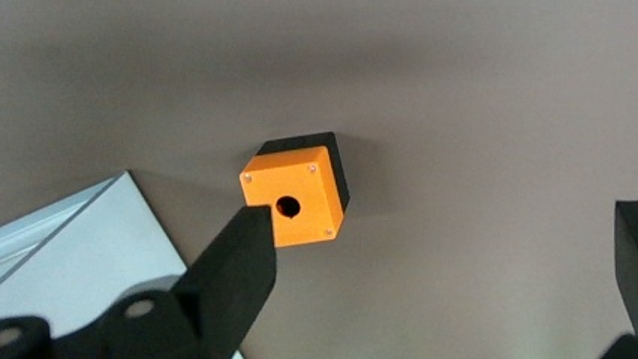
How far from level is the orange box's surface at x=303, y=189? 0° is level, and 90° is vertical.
1°.
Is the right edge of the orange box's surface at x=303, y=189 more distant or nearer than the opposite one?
Nearer.
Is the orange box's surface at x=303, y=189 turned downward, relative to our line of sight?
Yep.
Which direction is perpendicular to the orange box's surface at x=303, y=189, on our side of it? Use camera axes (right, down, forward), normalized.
[-0.25, 0.49, -0.83]
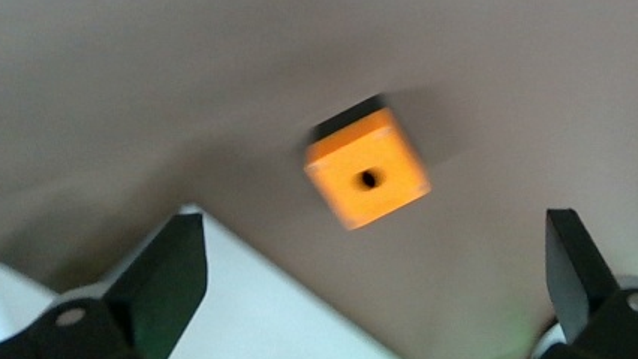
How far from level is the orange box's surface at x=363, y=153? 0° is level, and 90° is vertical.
1°.
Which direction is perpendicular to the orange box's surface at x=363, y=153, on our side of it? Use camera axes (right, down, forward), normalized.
[-0.05, 0.57, -0.82]
